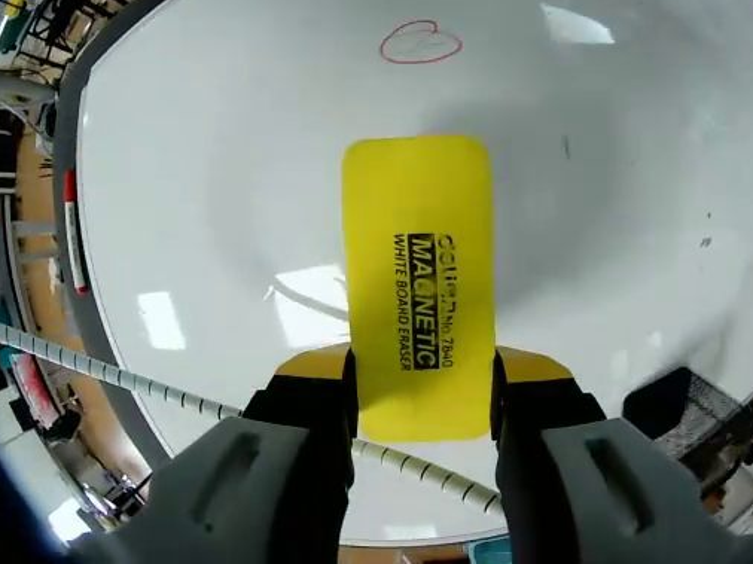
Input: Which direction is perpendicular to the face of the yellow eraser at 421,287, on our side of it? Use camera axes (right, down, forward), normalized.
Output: (-0.14, 0.15, -0.98)
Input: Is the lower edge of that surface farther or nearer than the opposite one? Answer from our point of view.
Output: Farther
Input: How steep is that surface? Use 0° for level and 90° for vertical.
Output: 6 deg
